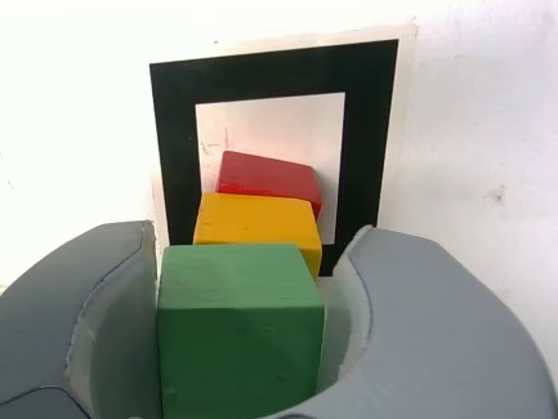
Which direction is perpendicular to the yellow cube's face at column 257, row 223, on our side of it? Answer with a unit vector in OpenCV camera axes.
x=0.11, y=-0.88, z=-0.46
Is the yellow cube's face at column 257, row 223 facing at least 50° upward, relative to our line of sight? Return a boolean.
True
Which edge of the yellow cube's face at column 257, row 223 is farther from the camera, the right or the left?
The right edge.
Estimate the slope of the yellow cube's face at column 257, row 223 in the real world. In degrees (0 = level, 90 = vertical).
86°.
